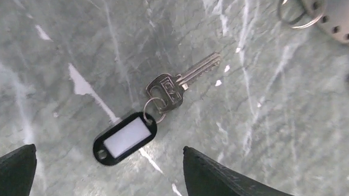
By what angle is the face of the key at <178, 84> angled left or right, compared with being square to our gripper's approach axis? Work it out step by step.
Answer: Normal (right, down, forward): [0.28, 0.20, -0.94]
Fingers: [-0.13, -0.72, 0.69]
Result: right by 5°
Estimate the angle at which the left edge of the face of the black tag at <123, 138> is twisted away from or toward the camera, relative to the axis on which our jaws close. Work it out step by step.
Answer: Normal (right, down, forward): [0.28, 0.20, -0.94]
Line between the fingertips: [0.98, 0.02, 0.21]
Result: toward by 5°
